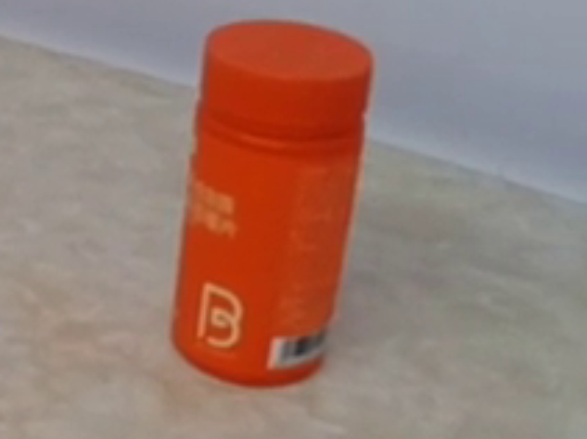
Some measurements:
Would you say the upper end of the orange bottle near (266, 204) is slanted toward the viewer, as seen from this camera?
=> yes
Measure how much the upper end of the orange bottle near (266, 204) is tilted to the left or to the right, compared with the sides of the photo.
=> right by 8 degrees
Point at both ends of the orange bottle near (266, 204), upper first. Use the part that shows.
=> (289, 22) and (238, 383)
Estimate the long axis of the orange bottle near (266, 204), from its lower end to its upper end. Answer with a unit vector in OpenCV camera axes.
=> x=0.14, y=-0.89, z=-0.44
